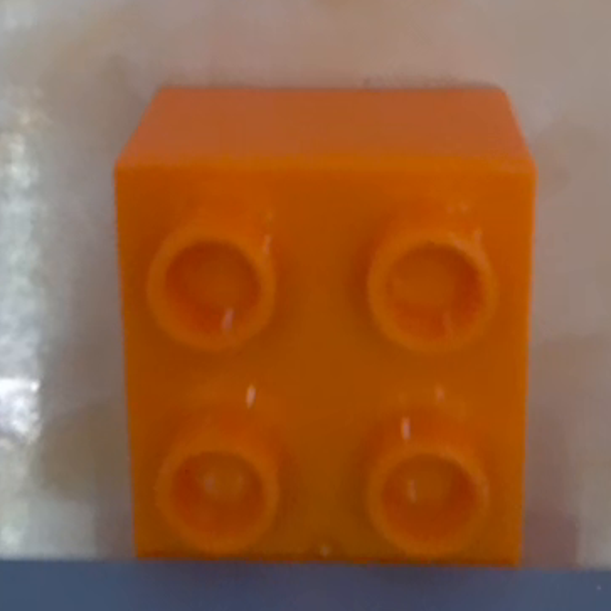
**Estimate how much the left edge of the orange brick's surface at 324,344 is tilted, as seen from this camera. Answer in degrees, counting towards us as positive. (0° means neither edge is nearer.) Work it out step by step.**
Normal (right, down, forward): (0.00, 0.41, -0.91)
Result: 1

